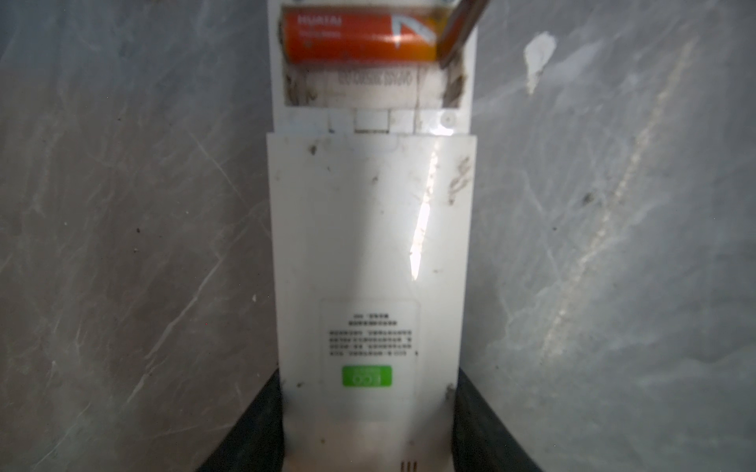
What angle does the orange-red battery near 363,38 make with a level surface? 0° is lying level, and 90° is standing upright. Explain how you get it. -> Ends: left 280,35; right 445,41
Axis, right to left (right, down, forward): [-1.00, -0.01, -0.06]
Up: [-0.25, 0.21, -0.95]
Result: 18°.
